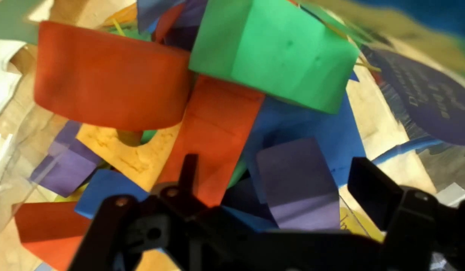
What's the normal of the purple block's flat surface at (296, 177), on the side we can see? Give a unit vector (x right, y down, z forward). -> [-0.23, -0.54, -0.81]
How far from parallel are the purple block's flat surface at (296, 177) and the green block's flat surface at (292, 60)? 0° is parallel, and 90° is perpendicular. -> 69°
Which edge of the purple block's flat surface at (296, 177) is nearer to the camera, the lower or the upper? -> lower
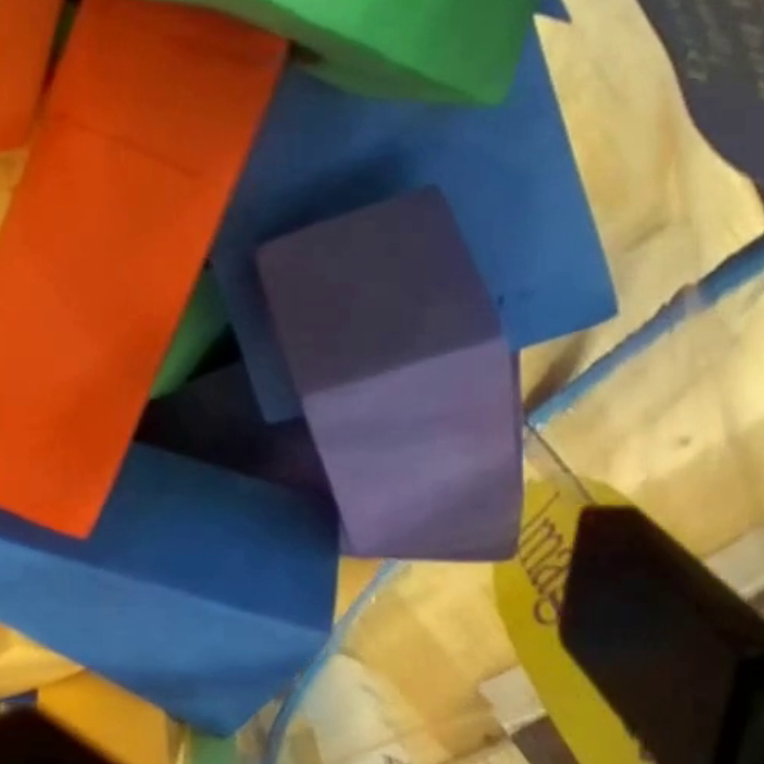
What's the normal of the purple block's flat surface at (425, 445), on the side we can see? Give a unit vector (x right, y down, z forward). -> [0.32, 0.71, -0.62]
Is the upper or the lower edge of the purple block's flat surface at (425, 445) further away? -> lower
